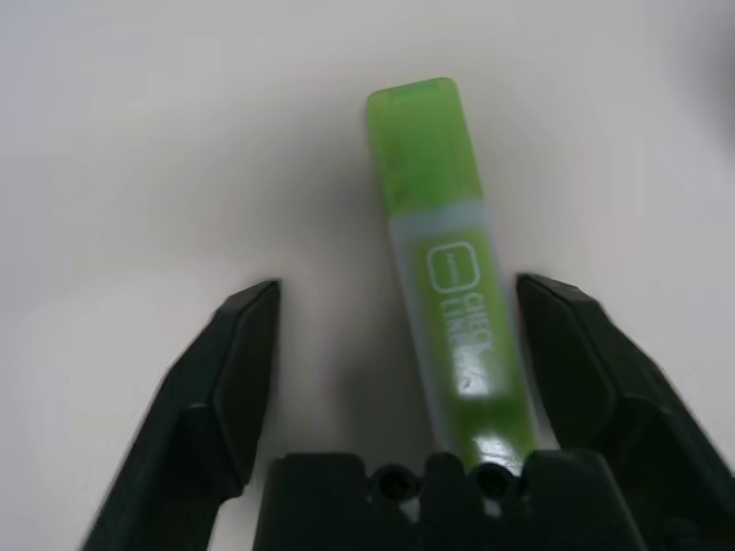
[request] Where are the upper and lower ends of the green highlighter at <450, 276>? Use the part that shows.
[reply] <410, 82> and <489, 476>
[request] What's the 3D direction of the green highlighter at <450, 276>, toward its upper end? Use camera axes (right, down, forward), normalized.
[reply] x=-0.17, y=-0.97, z=0.15
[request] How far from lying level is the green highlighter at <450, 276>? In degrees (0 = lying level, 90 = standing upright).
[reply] 2 degrees
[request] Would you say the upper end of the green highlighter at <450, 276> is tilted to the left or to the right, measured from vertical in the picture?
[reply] to the left
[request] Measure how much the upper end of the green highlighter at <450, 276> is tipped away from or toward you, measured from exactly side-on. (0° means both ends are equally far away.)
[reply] away from me by 8 degrees
